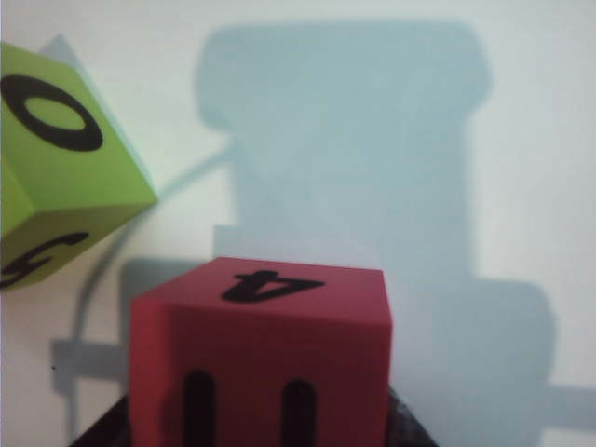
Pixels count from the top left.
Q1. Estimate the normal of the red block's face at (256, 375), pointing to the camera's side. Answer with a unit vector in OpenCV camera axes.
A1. (-0.15, 0.07, -0.99)

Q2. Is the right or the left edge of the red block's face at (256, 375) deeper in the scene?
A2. the left edge

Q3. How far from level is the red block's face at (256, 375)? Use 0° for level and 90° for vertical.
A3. 2°

